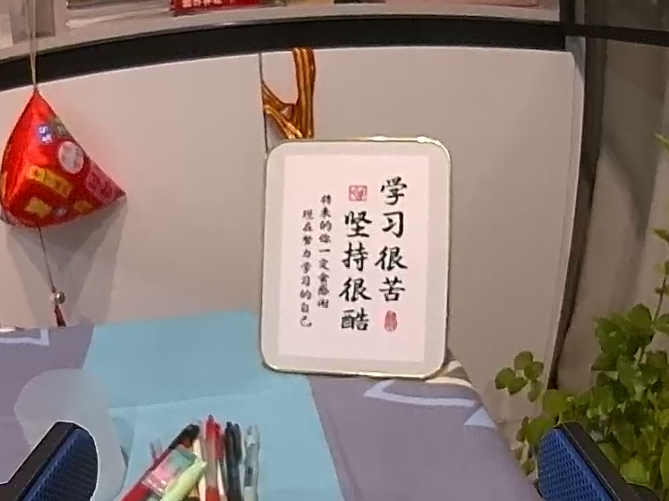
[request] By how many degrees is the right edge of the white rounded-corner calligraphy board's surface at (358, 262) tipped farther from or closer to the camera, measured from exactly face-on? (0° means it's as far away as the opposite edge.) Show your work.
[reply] Normal (right, down, forward): x=-0.15, y=-0.04, z=-0.99
Result: 6 deg closer
